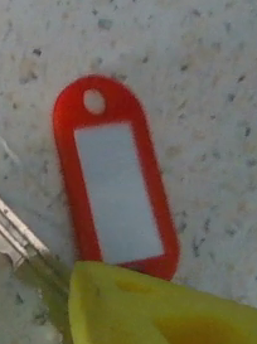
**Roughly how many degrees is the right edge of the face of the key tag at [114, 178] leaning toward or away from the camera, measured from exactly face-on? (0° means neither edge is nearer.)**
away by 27°

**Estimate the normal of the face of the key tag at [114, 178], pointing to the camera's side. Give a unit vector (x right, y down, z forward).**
(0.48, -0.13, -0.87)

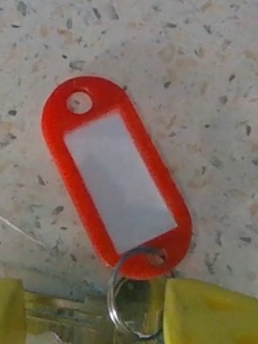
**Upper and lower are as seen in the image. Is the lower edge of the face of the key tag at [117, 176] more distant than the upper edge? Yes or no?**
no

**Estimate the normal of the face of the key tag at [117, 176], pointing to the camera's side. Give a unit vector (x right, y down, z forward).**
(0.07, -0.23, -0.97)

